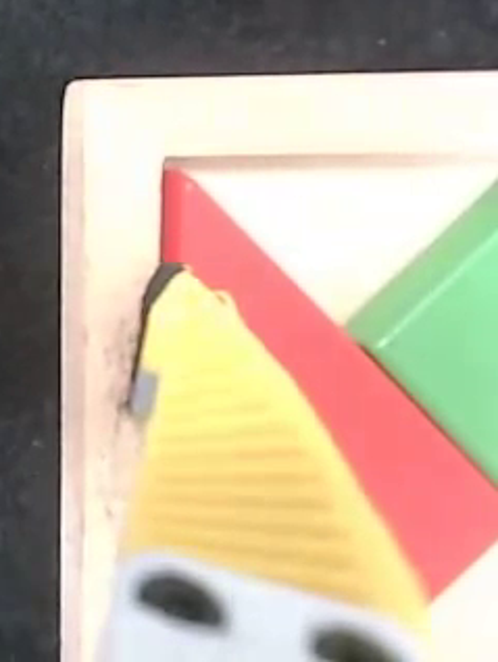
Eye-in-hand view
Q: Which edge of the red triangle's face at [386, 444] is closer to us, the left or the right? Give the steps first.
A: Normal (right, down, forward): x=0.46, y=0.27, z=-0.85
Result: left
